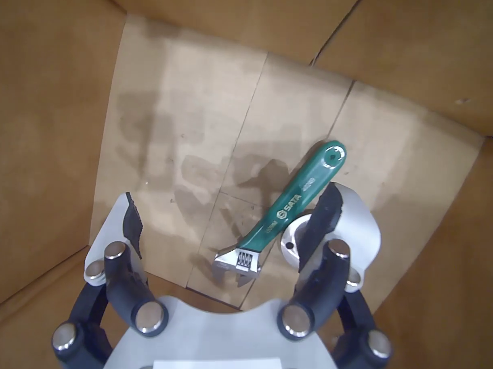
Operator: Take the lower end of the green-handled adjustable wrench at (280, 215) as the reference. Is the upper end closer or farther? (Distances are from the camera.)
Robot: Closer
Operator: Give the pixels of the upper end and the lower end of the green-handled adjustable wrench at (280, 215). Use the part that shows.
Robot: (340, 142) and (221, 284)
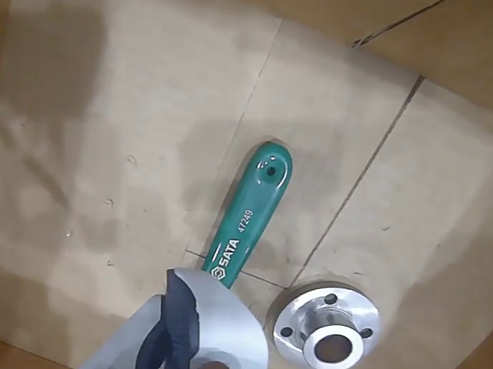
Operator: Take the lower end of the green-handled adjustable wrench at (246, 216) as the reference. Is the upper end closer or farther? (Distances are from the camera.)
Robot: Closer
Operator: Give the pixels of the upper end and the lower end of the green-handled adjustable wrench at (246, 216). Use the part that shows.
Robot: (280, 144) and (215, 281)
